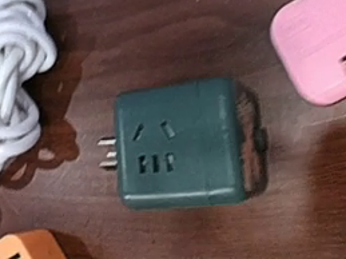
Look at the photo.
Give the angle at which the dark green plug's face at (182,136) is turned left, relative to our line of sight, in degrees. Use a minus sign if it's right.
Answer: 20
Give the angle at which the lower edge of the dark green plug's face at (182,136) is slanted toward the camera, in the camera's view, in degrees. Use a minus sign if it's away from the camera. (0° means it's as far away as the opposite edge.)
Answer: 3
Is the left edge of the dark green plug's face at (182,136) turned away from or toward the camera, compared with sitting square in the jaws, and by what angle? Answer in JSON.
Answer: {"direction": "away", "degrees": 19}
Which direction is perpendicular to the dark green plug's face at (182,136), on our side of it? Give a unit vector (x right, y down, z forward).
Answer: x=-0.35, y=-0.06, z=-0.93
